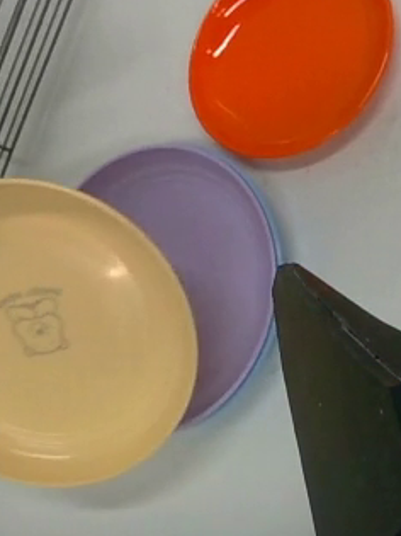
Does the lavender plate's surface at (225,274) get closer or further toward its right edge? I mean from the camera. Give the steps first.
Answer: Normal (right, down, forward): [-0.58, -0.12, -0.81]
Result: Closer
